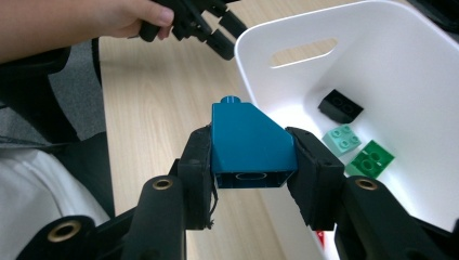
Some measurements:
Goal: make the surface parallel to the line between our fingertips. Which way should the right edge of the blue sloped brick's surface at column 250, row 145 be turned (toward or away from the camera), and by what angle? 0°.
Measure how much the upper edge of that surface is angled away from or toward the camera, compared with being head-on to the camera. 36° away from the camera.
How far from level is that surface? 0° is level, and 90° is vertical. 12°.
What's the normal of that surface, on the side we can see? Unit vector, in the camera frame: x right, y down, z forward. (0.01, -0.64, -0.77)
